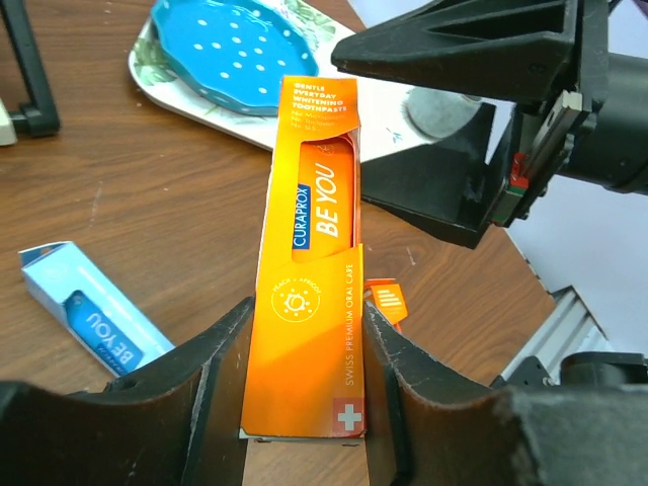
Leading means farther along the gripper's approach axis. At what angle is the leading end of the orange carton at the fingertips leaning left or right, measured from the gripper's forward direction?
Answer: Right by 1 deg
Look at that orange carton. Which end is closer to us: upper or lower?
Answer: Lower
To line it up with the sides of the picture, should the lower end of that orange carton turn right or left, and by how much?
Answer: Turn it right by 2 deg
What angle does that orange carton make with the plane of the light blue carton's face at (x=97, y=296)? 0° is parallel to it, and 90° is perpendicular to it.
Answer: 0 deg
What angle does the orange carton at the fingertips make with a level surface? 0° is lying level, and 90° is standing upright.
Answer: 0 deg
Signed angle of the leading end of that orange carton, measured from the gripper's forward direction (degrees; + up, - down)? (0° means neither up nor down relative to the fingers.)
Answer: 13
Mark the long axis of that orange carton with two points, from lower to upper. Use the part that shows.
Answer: (x=305, y=440) and (x=318, y=76)
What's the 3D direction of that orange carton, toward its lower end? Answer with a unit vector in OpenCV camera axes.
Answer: x=-0.02, y=0.87, z=-0.49
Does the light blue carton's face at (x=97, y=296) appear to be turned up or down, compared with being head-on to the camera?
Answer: Up
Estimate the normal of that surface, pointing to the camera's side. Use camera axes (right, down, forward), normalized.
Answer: x=0.47, y=-0.43, z=-0.77
